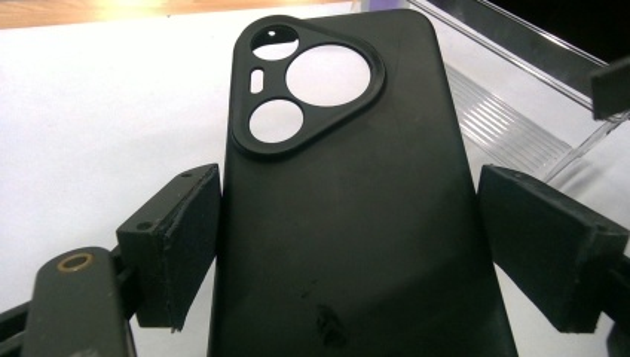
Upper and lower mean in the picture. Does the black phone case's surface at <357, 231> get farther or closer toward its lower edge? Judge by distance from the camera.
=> Closer
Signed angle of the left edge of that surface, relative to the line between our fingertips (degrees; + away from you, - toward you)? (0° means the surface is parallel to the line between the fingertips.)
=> 3
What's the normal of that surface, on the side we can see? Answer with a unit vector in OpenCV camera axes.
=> [-0.06, -0.37, -0.93]
